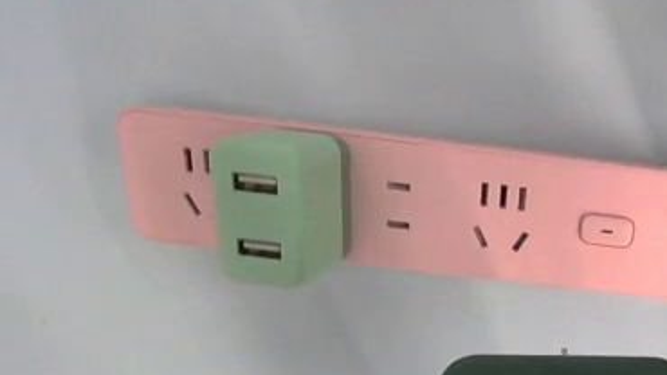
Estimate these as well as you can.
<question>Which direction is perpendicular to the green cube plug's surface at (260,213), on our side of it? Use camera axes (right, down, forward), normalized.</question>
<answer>(-0.31, 0.08, -0.95)</answer>
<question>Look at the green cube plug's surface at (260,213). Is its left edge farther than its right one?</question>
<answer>Yes.</answer>
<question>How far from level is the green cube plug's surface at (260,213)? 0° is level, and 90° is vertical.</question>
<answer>2 degrees.</answer>
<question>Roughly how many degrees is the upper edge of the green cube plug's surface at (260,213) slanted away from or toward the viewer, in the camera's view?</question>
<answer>7 degrees toward.</answer>
